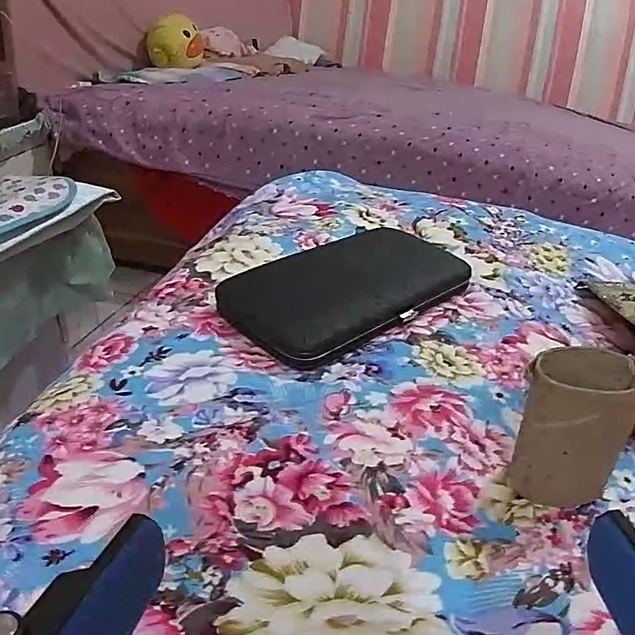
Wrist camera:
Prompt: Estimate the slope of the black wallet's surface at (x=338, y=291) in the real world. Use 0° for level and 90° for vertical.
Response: 4 degrees

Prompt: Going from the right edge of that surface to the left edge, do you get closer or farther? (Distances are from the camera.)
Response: closer

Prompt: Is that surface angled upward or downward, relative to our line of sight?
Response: upward

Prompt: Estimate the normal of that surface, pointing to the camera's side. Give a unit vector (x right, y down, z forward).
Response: x=0.09, y=-0.81, z=-0.58

